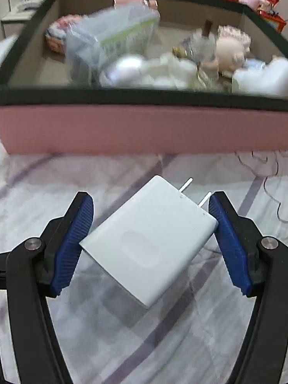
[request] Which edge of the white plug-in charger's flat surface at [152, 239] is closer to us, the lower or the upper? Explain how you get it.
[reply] Normal (right, down, forward): x=0.02, y=-0.41, z=-0.91
Result: lower
